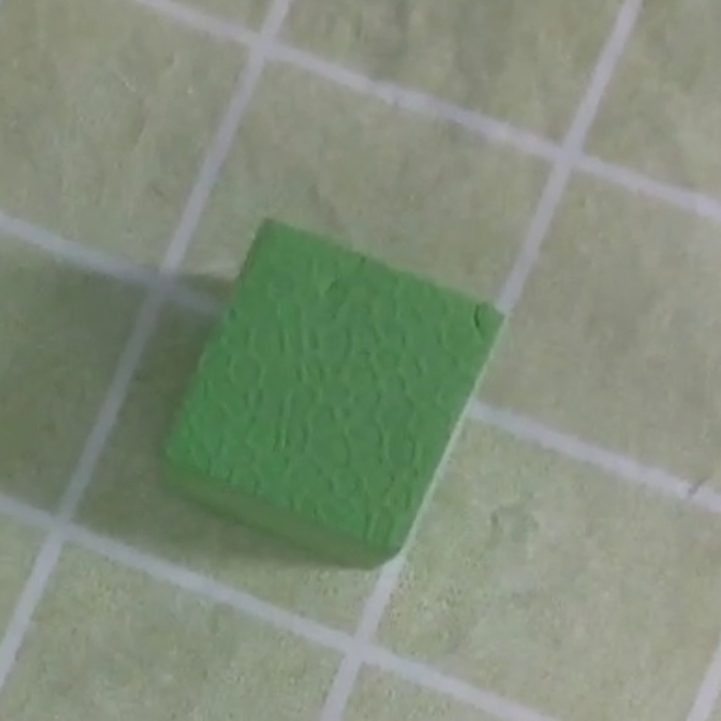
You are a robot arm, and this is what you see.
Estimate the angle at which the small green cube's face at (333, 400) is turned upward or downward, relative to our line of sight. Up by 11 degrees.
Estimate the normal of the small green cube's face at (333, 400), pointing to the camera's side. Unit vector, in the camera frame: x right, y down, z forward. [0.11, -0.21, -0.97]
